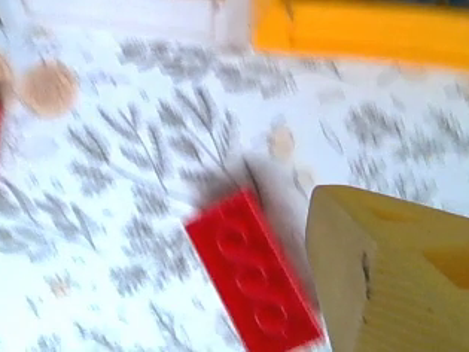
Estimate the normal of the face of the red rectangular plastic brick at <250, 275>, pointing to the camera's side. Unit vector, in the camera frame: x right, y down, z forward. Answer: [-0.17, 0.11, -0.98]
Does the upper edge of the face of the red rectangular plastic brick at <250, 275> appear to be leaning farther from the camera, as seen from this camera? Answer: No
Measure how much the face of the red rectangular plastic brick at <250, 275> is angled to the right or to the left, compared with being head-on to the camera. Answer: Left by 9°
